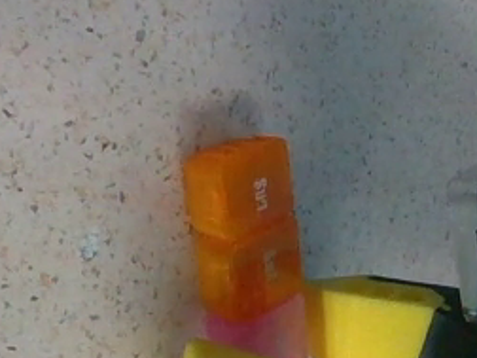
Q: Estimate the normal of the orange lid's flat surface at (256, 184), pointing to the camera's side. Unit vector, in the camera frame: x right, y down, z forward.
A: [0.76, 0.10, -0.64]
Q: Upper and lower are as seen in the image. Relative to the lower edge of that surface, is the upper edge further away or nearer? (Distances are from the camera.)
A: nearer
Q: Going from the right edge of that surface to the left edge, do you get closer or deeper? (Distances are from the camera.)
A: closer
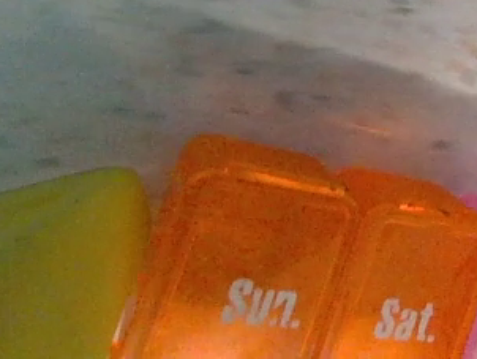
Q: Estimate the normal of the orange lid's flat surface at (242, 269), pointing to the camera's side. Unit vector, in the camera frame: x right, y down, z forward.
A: [0.13, 0.33, -0.94]
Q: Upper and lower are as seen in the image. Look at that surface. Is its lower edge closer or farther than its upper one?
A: farther
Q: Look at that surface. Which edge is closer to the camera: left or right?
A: left
